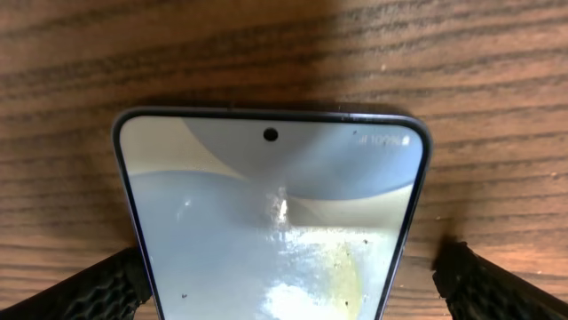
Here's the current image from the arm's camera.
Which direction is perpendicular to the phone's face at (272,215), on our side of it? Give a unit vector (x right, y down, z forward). (0.00, 0.43, -0.90)
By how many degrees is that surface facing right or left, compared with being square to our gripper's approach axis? 0 degrees
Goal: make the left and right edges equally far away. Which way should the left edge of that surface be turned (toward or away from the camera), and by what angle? Turn it 3 degrees toward the camera
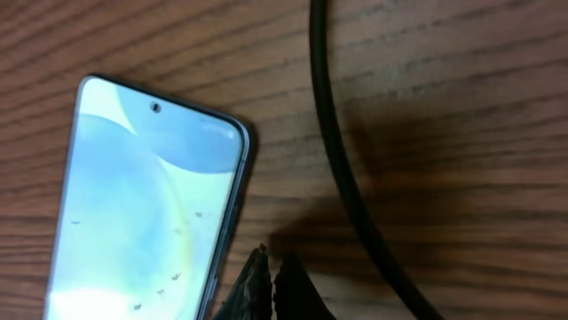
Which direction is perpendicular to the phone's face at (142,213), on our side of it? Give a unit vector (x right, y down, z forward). (-0.25, 0.15, -0.96)
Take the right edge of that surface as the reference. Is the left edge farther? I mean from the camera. Yes
